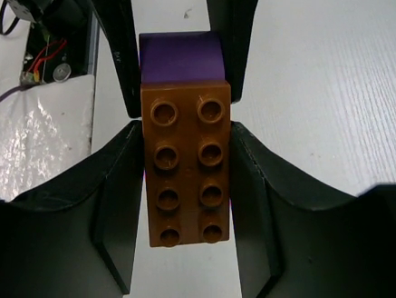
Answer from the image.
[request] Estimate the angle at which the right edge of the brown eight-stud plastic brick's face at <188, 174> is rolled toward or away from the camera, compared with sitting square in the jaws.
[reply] 2° away
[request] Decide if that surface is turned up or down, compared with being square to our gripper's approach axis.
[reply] Up
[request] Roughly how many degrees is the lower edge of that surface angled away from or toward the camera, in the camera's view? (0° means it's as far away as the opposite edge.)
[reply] 26° away
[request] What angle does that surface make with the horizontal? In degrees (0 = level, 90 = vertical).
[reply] 42°
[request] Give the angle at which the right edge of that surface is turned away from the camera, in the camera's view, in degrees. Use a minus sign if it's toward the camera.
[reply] 2
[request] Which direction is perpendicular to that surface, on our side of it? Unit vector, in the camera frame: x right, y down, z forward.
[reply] (0.05, 0.37, -0.93)
